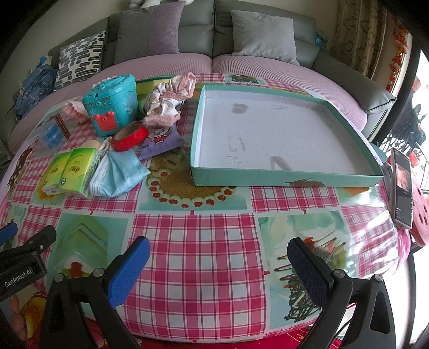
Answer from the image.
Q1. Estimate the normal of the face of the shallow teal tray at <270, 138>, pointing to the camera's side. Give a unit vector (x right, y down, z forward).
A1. [-0.01, -0.63, -0.78]

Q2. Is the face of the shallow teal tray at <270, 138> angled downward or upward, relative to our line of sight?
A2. Up

